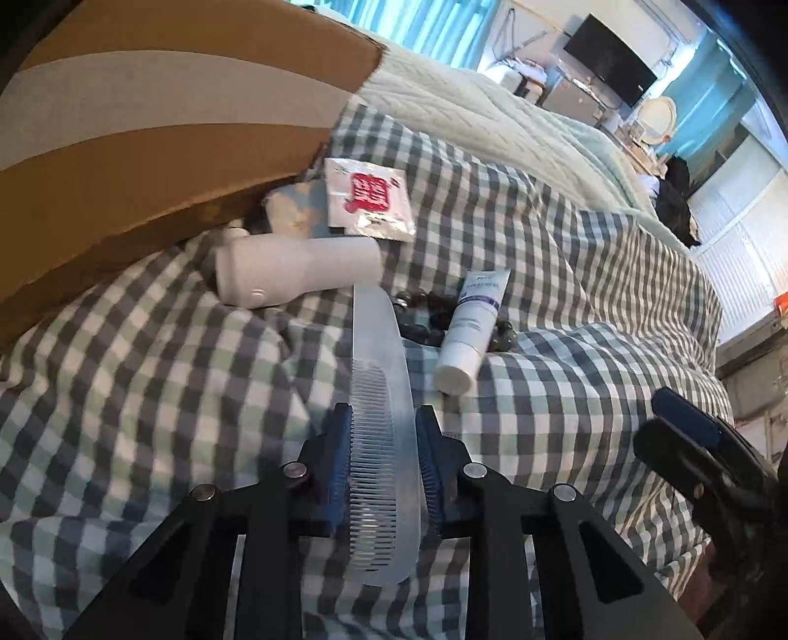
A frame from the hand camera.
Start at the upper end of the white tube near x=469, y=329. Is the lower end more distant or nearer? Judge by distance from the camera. nearer
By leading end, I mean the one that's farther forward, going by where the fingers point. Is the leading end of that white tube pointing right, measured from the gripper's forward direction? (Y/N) Y
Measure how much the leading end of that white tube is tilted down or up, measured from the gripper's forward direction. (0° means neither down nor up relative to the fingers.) up by 28 degrees
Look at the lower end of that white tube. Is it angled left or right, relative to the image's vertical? left
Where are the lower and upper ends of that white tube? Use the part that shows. x=448, y=394 and x=487, y=262
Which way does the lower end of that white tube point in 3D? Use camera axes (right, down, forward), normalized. (-0.36, 0.58, -0.73)
